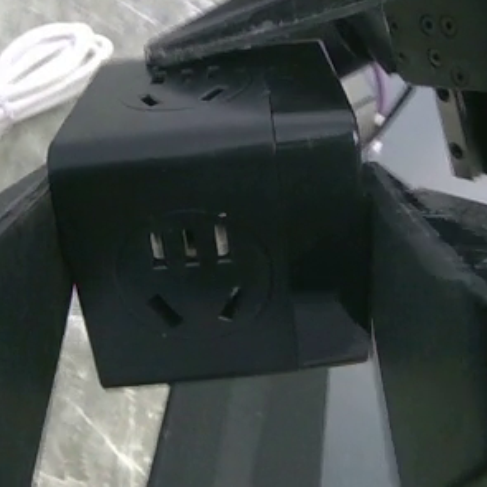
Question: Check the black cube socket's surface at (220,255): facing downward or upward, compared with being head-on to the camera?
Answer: Downward

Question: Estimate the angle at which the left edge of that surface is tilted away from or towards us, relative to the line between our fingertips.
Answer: 1° towards us

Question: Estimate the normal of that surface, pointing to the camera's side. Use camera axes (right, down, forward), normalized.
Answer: (0.00, 0.48, -0.88)

